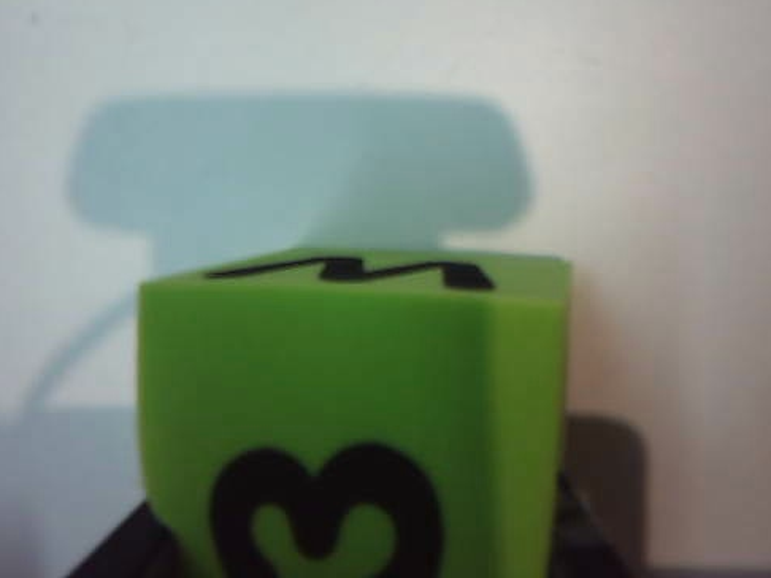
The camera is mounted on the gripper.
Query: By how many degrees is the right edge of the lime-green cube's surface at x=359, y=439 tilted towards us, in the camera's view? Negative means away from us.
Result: 11
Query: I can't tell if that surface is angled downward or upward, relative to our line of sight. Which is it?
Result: down
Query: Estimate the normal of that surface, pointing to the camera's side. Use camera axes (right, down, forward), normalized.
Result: [-0.16, 0.16, -0.97]
